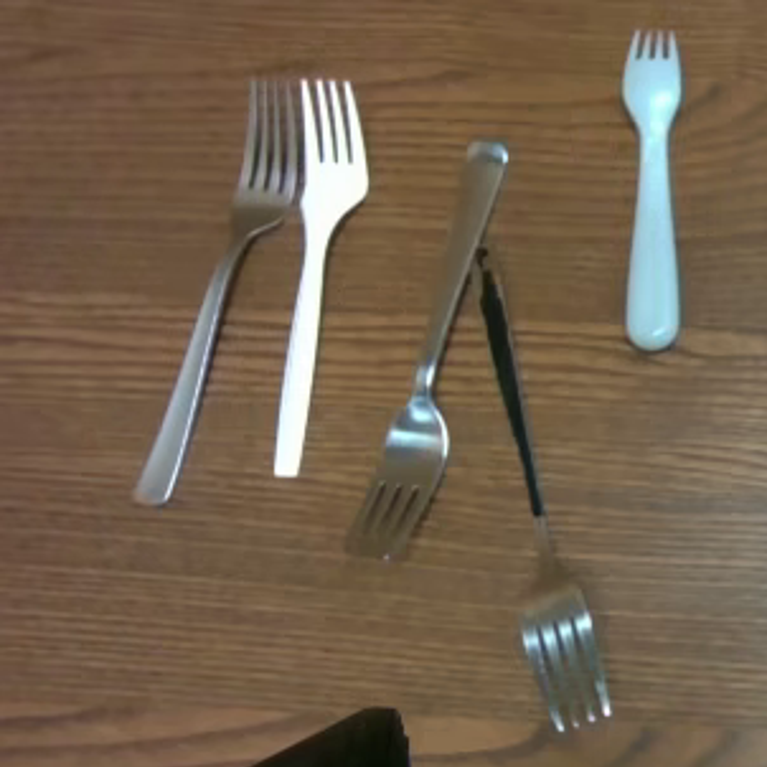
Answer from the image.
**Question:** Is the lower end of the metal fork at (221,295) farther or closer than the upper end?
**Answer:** Closer.

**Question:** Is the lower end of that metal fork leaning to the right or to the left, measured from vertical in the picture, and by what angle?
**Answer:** Left by 20°.

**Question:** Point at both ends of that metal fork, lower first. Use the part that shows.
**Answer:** (146,504) and (295,91)

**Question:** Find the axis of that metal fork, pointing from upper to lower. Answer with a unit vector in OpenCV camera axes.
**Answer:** (-0.27, 0.94, -0.22)

